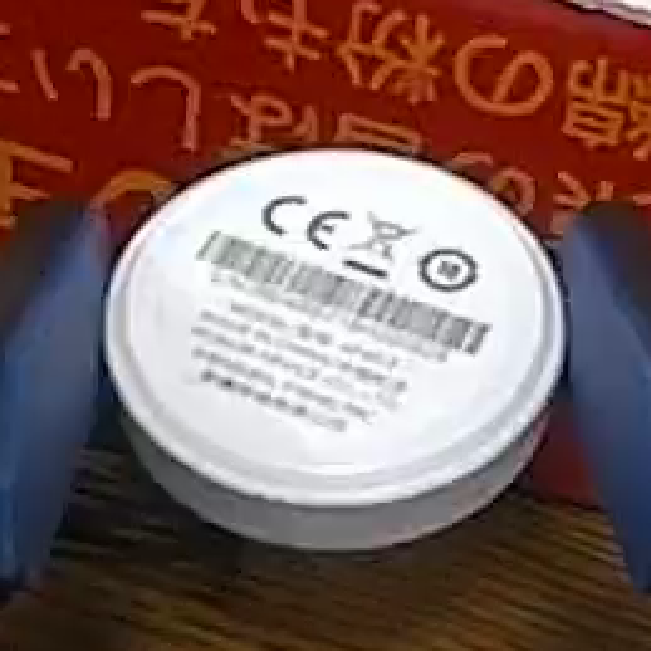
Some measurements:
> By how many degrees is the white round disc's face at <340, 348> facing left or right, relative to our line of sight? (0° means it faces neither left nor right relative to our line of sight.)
right by 7°
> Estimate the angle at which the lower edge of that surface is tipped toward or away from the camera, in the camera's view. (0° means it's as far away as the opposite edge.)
toward the camera by 41°
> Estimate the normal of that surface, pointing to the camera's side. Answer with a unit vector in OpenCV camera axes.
[0.09, -0.66, -0.75]
